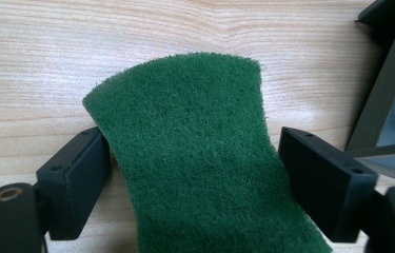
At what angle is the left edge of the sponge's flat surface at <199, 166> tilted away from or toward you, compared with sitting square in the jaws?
0°.
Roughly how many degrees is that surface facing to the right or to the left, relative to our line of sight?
7° right.
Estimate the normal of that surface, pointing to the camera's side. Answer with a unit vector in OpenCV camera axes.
[0.11, -0.15, -0.98]
